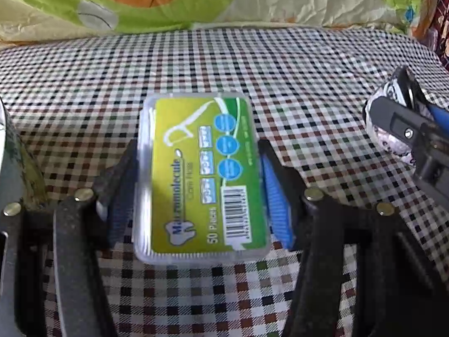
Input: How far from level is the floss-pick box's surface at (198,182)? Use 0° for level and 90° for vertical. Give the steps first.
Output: Normal (right, down, forward): [0.13, -0.33, -0.94]
Up: [0.08, -0.59, -0.80]
Result: 17°.
